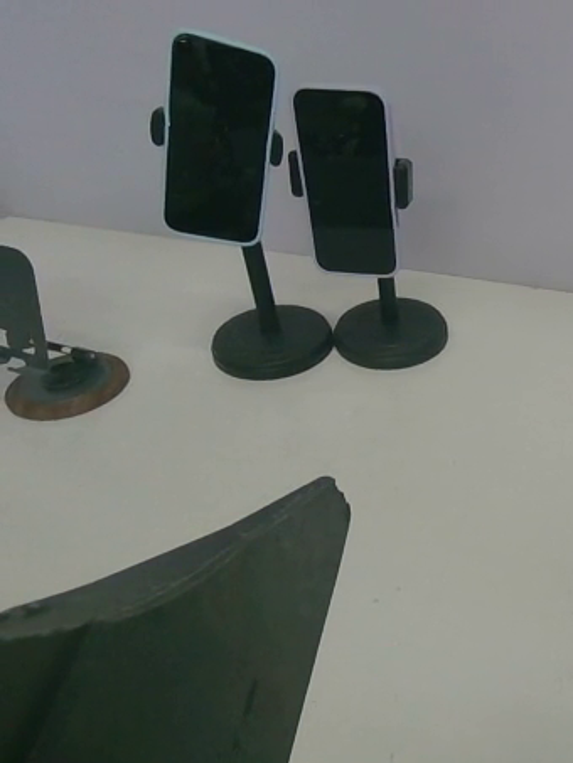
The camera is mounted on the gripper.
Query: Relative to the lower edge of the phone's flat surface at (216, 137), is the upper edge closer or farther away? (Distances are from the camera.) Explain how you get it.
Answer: Normal (right, down, forward): [0.03, 0.47, -0.88]
Result: closer
